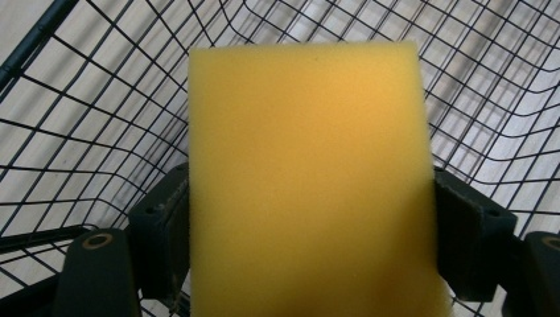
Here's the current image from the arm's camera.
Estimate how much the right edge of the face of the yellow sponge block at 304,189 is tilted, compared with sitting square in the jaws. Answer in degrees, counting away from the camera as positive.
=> 1
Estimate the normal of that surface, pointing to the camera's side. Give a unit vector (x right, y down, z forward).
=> x=0.02, y=-0.07, z=-1.00
